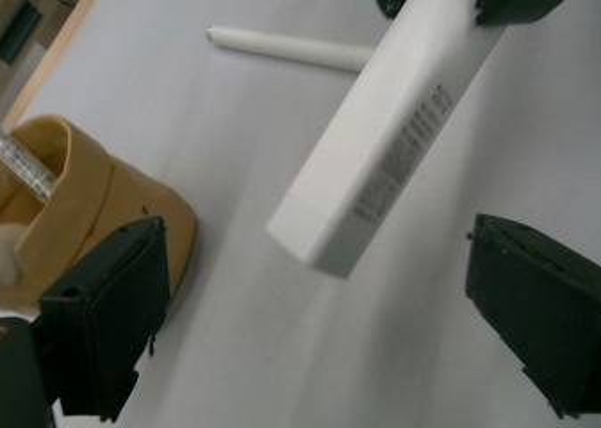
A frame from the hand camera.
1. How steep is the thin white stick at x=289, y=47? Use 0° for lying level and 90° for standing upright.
1°
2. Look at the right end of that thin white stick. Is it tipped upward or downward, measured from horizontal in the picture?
Down
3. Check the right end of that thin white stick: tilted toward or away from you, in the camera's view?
Toward
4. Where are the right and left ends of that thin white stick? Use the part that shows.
x=370, y=62 and x=206, y=33
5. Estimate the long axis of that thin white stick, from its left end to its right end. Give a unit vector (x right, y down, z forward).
[0.75, 0.38, -0.54]
